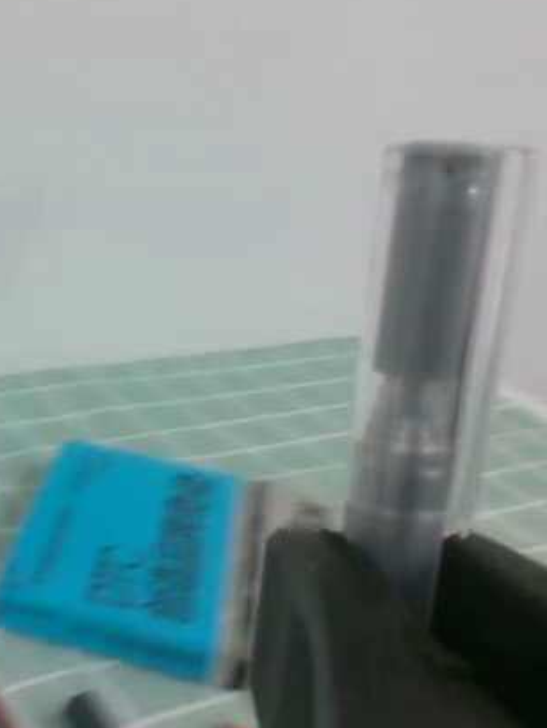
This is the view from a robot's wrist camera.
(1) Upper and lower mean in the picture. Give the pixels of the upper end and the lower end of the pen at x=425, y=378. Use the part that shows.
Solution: x=467, y=143 and x=386, y=605
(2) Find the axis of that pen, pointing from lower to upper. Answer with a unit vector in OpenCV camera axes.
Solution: x=0.12, y=-0.96, z=-0.26
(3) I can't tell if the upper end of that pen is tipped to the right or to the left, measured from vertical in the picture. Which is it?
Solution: Right
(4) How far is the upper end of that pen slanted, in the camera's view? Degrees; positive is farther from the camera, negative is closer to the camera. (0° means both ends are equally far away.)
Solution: -15
